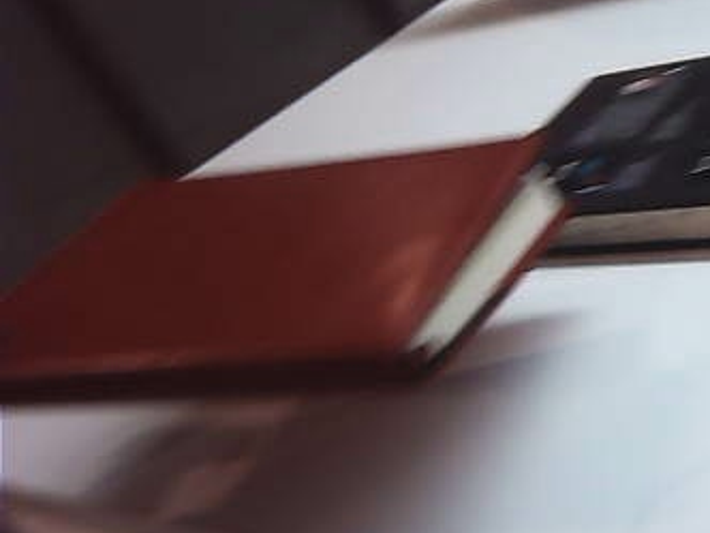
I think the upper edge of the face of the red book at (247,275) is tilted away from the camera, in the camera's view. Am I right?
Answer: yes
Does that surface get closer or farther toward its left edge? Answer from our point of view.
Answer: farther
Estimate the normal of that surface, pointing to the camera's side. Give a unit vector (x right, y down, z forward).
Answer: (-0.43, -0.79, -0.44)
